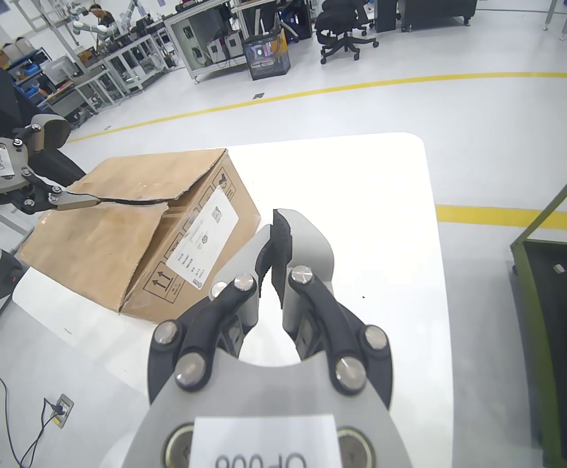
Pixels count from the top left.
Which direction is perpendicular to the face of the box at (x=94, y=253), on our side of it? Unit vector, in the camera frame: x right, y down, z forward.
(-0.26, -0.48, -0.84)
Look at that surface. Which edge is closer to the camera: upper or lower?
Lower
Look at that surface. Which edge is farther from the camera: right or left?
Left
